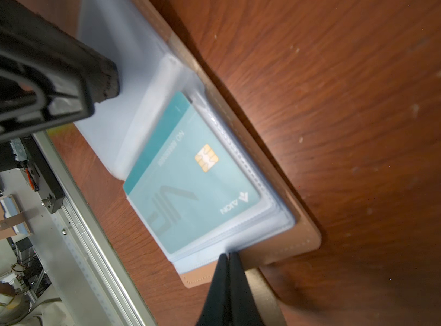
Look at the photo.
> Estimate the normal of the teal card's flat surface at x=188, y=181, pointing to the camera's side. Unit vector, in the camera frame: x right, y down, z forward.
x=-0.53, y=0.34, z=-0.78
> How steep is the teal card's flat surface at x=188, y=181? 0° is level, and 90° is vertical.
1°.
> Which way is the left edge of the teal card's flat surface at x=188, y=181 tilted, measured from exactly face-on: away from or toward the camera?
Away.
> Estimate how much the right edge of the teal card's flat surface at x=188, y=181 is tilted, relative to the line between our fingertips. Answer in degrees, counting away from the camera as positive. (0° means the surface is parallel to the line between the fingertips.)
-28
